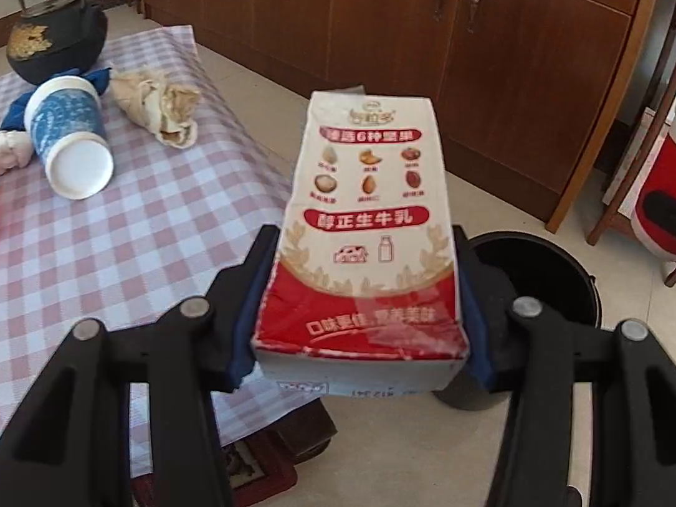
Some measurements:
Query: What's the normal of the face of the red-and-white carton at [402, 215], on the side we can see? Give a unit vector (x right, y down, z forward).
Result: [-0.06, -0.54, -0.84]
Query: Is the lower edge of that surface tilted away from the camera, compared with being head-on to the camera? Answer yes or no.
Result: no
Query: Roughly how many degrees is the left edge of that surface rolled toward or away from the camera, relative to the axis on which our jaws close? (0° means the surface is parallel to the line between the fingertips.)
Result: 2° away
